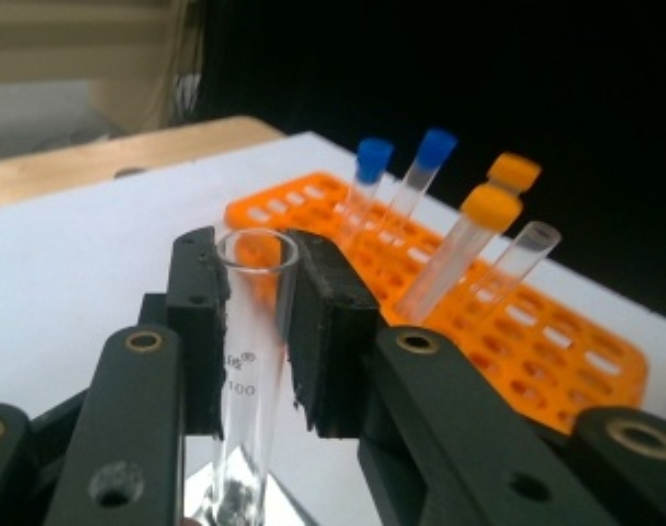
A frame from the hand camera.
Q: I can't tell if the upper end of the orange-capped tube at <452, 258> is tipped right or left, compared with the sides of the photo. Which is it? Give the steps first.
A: Ends: upper <505, 190>; lower <403, 320>
Result: right
